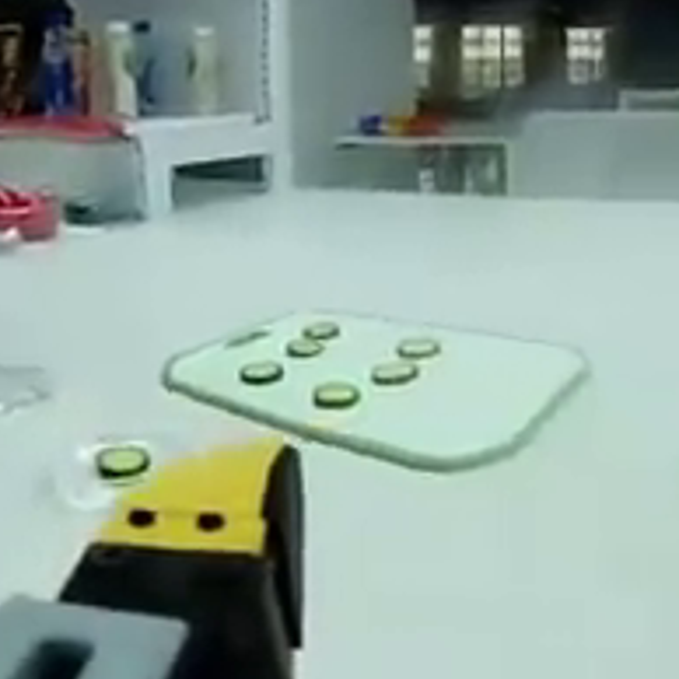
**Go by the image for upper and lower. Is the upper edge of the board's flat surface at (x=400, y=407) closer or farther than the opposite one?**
farther

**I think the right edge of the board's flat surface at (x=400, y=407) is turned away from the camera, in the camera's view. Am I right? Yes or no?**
no

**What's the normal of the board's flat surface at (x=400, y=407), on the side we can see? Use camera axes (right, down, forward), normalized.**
[-0.08, -0.94, -0.33]

